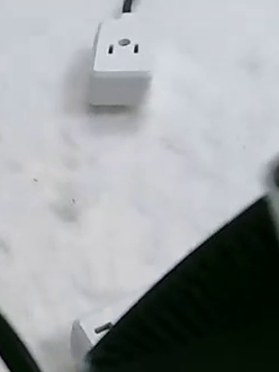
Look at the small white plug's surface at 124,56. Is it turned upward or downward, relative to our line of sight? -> Upward
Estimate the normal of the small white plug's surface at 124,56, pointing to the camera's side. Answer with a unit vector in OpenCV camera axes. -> (0.09, -0.70, -0.70)
